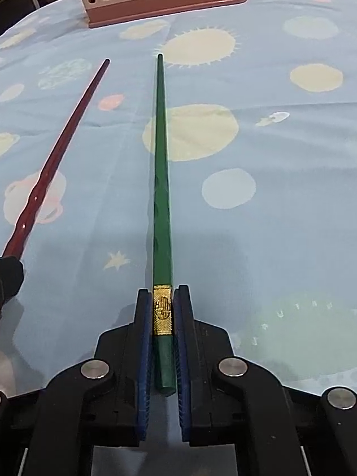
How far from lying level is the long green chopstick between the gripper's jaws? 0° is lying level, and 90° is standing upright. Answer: 2°
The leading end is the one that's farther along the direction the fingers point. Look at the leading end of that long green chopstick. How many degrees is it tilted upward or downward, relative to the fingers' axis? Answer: Up by 34°
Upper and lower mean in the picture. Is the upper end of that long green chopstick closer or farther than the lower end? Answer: Farther
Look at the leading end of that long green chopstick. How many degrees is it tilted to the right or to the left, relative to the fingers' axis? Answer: Left by 1°
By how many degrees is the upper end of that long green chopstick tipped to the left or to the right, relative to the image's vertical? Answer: Left by 1°
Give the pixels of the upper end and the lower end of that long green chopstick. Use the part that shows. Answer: (x=160, y=54) and (x=163, y=395)
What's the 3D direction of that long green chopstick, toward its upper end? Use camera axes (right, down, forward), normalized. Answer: x=-0.04, y=-0.79, z=0.61
